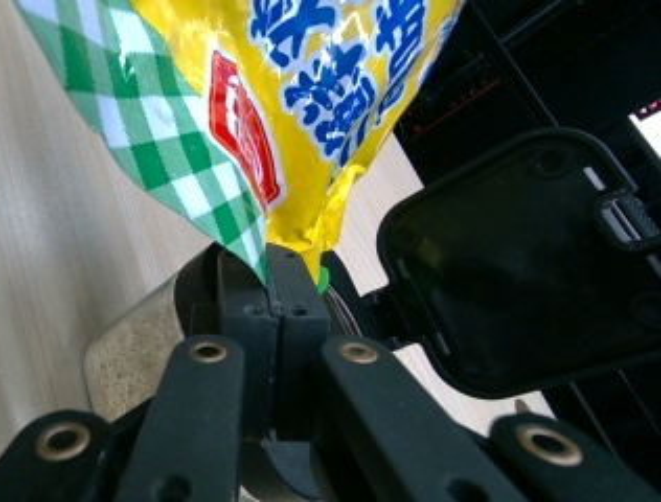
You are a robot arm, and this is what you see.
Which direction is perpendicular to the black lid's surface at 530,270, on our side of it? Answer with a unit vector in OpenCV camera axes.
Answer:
x=-0.44, y=-0.01, z=-0.90
